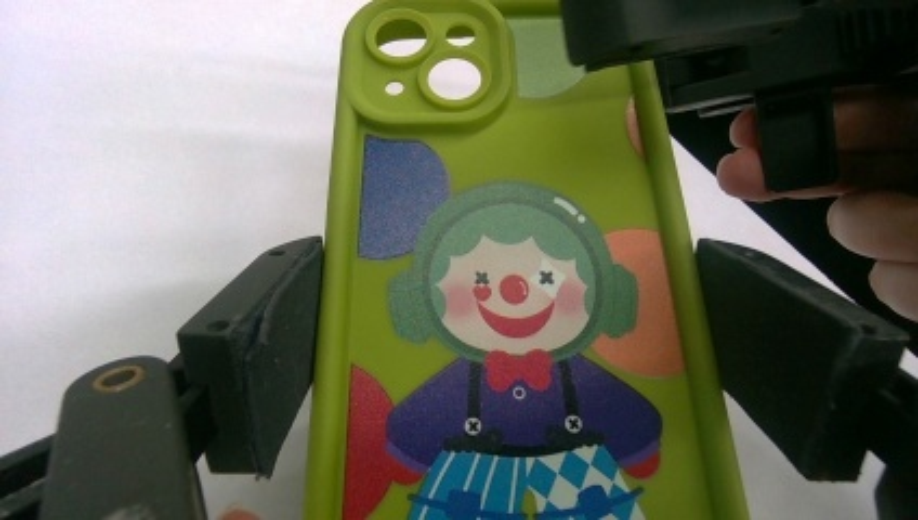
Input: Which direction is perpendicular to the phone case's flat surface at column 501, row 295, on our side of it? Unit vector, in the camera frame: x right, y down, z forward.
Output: (0.00, -0.30, -0.95)
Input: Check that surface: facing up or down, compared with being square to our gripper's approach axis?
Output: Up
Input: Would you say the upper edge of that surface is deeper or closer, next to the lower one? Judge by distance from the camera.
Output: Deeper
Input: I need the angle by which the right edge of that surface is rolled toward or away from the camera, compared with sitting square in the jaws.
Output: 0°
